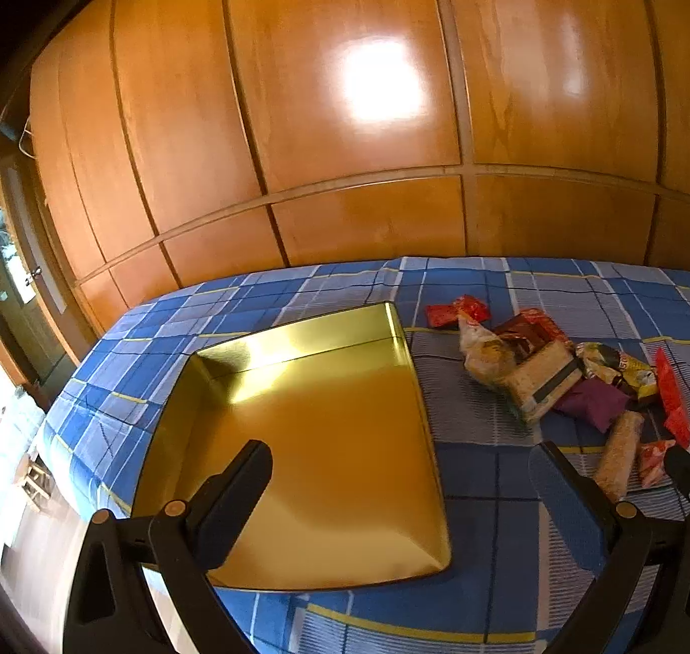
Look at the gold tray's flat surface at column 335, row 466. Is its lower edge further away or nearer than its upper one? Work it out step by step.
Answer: Normal (right, down, forward): x=-0.26, y=-0.78, z=-0.57
Result: Nearer
